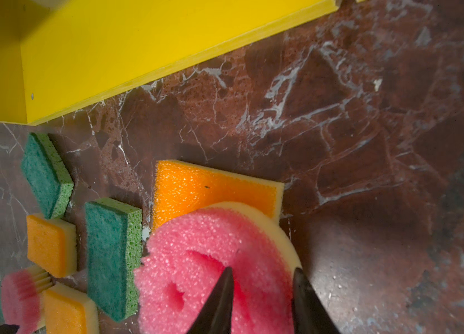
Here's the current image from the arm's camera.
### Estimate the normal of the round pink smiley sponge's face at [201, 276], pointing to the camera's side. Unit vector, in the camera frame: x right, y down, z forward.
(-0.53, -0.01, -0.85)

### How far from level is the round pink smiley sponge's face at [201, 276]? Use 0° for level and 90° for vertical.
3°

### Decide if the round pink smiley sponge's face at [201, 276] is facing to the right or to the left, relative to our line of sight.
To the left

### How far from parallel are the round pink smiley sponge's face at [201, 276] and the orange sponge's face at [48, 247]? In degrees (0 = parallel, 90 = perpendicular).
4°

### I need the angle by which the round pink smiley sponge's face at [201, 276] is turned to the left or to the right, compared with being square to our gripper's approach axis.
To the left by 26°

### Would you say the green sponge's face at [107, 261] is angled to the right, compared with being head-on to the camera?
No

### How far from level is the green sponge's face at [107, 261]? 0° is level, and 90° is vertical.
0°

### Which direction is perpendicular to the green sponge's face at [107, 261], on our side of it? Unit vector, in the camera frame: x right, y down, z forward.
(-0.56, 0.05, -0.83)

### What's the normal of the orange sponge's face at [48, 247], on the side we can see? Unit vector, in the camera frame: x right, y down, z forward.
(-0.54, 0.06, -0.84)

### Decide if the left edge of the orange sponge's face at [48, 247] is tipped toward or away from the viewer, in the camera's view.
Away from the viewer

